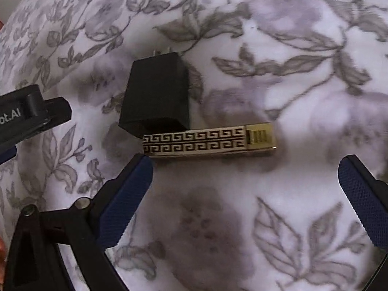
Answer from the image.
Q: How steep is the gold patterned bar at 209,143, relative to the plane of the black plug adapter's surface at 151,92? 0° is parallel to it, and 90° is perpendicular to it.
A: 2°.
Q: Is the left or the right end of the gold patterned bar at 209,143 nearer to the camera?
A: Right.
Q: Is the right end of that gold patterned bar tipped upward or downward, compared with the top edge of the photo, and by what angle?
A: 4° up.
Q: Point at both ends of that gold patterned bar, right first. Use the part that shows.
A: 275,136 and 143,146
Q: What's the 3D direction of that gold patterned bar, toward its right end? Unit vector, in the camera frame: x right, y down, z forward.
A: [0.96, -0.07, -0.28]
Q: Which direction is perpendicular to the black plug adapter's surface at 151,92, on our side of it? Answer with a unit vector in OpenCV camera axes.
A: [-0.33, -0.30, -0.90]
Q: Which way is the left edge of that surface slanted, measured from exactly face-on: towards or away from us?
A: Away.
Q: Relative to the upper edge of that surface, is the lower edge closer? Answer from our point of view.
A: Yes.
